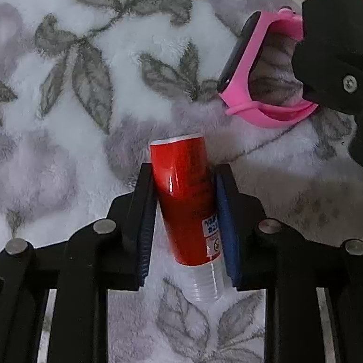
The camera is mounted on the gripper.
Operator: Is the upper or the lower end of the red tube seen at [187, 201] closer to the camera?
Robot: upper
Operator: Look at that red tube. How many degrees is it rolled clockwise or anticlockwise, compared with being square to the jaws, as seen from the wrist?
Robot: 10 degrees anticlockwise
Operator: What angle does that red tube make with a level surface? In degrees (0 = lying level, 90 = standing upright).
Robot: 5 degrees
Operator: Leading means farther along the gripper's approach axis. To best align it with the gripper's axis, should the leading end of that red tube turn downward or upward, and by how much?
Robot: turn it 68 degrees down
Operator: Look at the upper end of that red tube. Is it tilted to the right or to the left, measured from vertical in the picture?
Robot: left
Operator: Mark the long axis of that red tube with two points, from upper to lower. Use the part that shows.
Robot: [177, 137] and [198, 266]
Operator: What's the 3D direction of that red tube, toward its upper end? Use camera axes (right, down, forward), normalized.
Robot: [-0.16, -0.97, -0.17]
